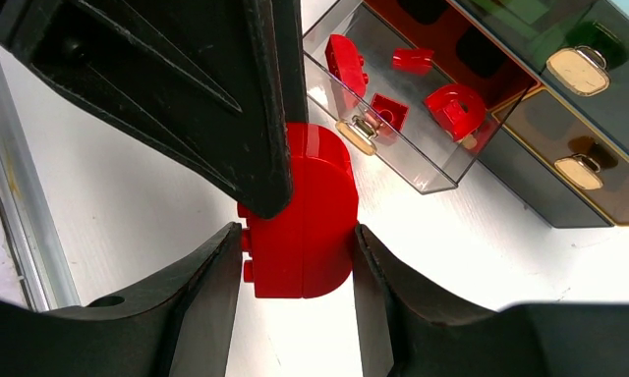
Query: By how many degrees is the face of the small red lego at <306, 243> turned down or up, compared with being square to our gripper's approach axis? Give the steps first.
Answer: Normal (right, down, forward): [0.04, 0.51, -0.86]
Fingers: [0.01, -0.77, 0.63]
Result: up by 20 degrees
